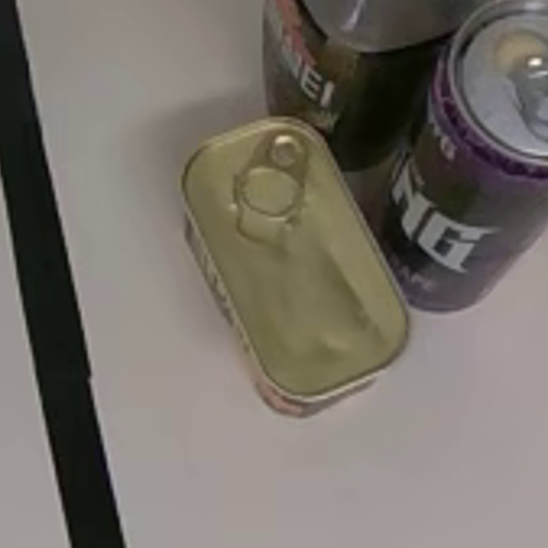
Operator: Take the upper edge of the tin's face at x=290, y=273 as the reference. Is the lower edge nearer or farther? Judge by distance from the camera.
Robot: Nearer.
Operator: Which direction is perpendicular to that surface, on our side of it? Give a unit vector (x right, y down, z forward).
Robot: x=0.03, y=-0.25, z=-0.97
